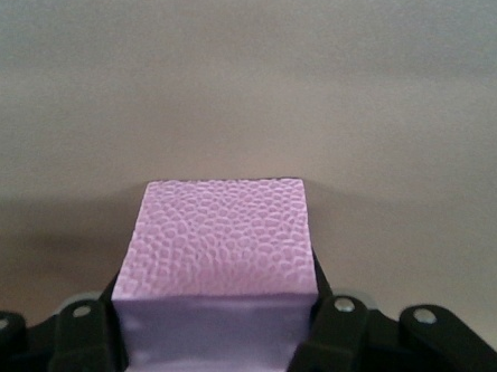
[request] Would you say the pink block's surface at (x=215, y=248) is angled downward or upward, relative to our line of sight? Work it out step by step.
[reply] Normal (right, down, forward): (0.00, -0.82, -0.57)
Result: Upward.
